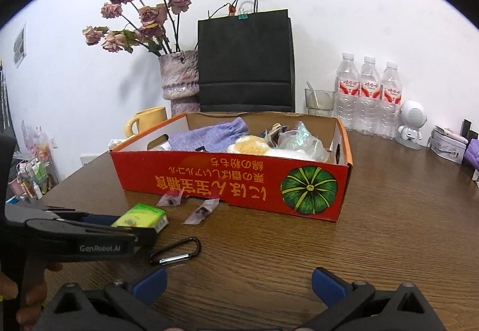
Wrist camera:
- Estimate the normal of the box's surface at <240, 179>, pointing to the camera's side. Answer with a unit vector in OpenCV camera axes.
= (-0.34, 0.44, -0.83)
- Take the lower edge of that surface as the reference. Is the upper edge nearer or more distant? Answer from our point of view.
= Nearer.
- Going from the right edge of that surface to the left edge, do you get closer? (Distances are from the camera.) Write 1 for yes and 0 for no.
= 0
